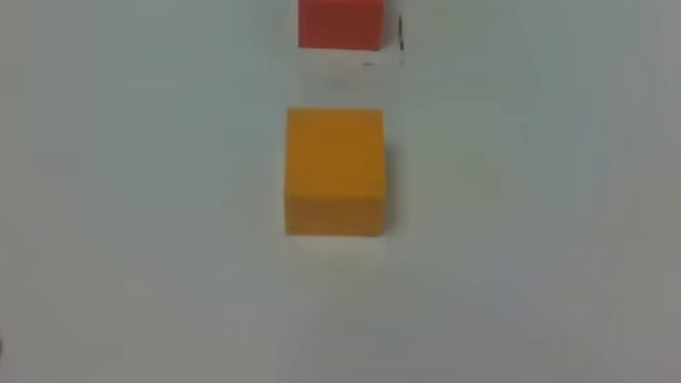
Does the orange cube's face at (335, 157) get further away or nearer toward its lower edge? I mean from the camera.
nearer

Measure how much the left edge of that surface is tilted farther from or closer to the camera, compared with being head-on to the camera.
closer by 2 deg

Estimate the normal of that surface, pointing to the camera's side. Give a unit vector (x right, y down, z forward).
(0.04, -0.44, -0.89)

